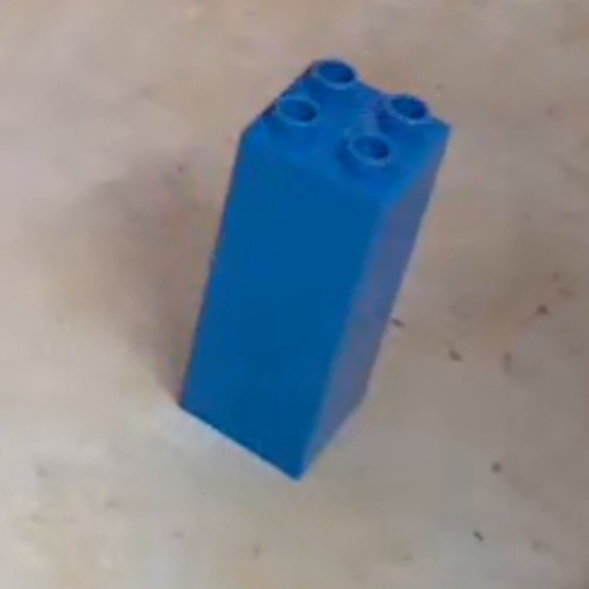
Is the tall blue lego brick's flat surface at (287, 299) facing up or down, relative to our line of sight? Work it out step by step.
Normal (right, down, forward): [-0.45, 0.52, -0.73]
Result: Down
